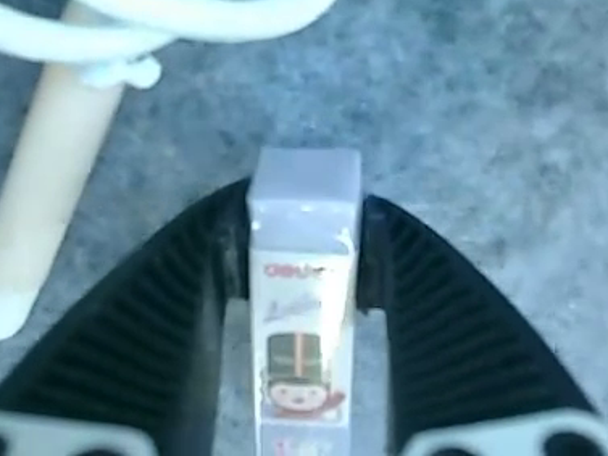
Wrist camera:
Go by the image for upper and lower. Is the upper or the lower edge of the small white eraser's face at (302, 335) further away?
Lower

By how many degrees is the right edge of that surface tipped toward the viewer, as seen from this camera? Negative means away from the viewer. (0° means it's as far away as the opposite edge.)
5

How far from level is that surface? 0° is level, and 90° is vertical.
3°

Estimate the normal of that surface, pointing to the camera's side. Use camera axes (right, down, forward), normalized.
(-0.06, 0.60, -0.80)

